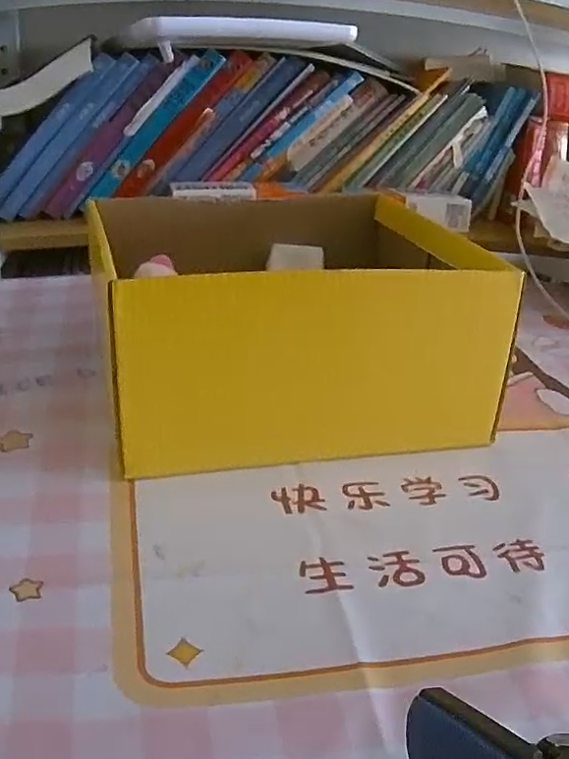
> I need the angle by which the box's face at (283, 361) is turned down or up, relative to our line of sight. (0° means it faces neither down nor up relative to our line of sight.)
down by 26°
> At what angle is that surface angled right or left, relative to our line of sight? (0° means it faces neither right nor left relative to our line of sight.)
right by 18°
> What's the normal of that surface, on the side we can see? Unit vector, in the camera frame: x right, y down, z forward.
(0.28, 0.44, -0.85)
